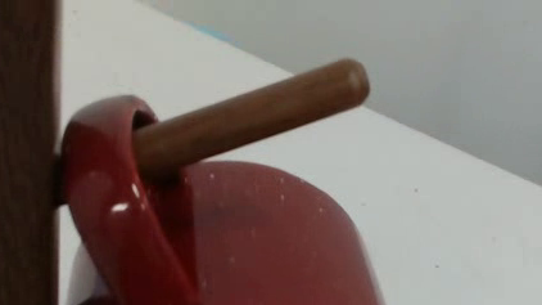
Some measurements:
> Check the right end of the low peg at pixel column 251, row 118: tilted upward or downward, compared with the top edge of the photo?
upward
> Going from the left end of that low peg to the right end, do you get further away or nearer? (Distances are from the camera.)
nearer
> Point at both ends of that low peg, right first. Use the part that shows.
column 366, row 74 and column 135, row 160
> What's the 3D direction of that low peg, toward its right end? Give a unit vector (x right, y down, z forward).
[0.93, -0.34, -0.14]
